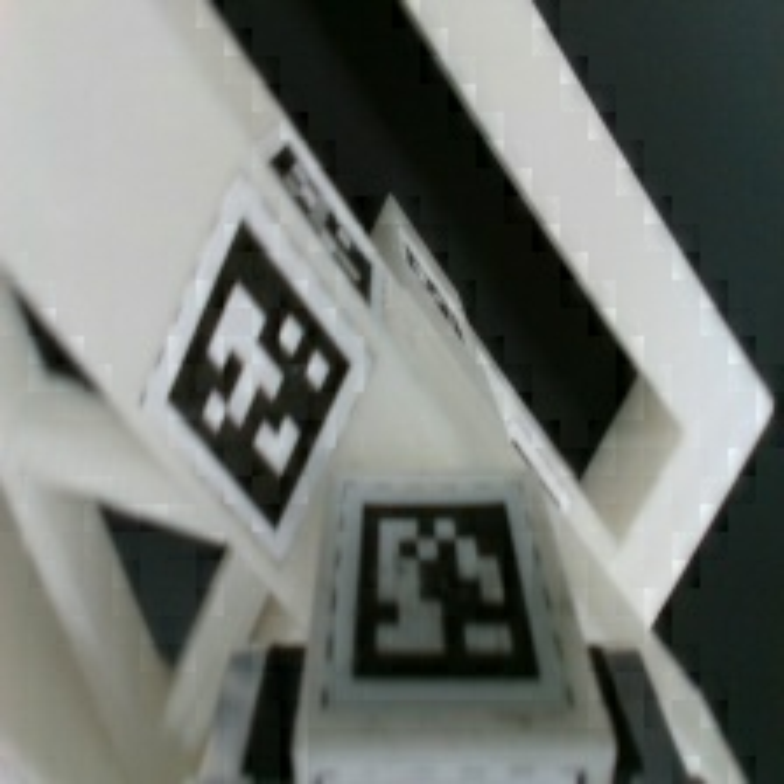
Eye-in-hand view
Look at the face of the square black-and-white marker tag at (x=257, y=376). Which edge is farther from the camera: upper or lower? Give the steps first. Normal (right, down, forward): (0.00, 0.32, -0.95)
Result: the lower edge
